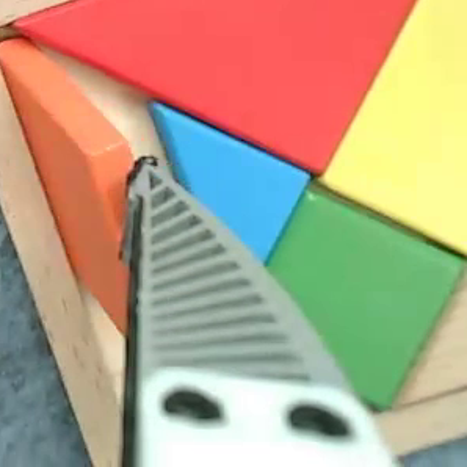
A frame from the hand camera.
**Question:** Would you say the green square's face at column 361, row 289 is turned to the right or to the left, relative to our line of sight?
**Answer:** Right

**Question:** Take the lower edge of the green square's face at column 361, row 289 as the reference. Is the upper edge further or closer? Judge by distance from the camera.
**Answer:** Closer

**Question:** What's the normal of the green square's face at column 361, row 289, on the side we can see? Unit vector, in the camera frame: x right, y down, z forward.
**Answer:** x=0.30, y=0.25, z=-0.92

